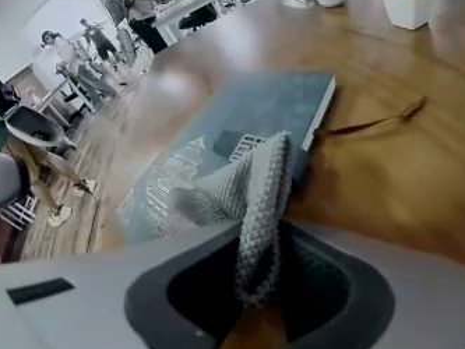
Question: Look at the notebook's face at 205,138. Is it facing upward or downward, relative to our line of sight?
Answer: Up

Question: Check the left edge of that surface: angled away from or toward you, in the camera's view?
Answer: Away

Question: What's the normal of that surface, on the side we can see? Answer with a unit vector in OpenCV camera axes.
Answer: (-0.46, -0.51, -0.73)

